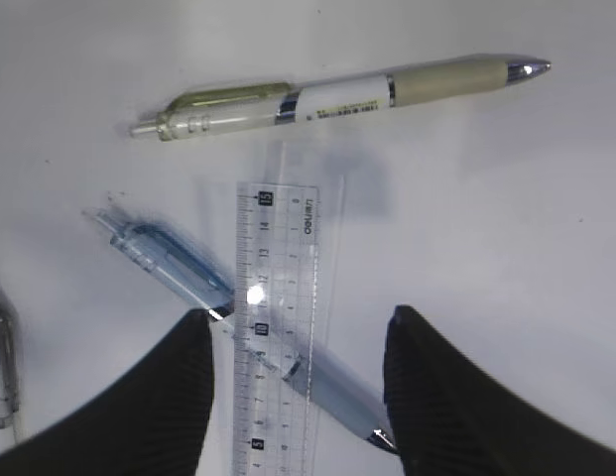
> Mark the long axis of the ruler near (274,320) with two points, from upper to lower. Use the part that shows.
(275,185) and (272,475)
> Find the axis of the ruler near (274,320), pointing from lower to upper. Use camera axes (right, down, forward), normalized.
[0.03, -0.95, -0.32]
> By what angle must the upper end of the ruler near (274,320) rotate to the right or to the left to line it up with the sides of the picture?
0°
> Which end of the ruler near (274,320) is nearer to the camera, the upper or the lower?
upper
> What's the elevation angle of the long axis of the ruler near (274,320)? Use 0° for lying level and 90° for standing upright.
7°
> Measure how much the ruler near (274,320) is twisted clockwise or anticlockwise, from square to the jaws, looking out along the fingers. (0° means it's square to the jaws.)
clockwise by 1°
